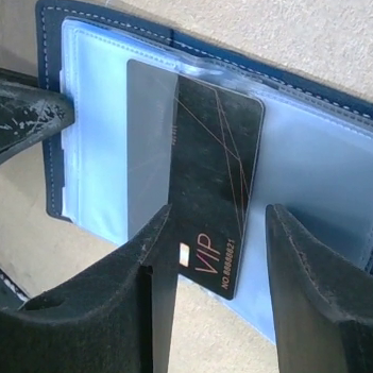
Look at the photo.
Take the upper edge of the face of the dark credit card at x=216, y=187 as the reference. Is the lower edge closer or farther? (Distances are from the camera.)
Farther.
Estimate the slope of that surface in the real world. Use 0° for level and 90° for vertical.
2 degrees.
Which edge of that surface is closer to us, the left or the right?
Right.
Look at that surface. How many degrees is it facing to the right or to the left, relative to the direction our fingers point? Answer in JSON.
{"direction": "left", "degrees": 35}
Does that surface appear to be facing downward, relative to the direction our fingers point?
No.
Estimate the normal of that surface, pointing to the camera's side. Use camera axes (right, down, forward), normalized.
(-0.60, 0.40, -0.70)
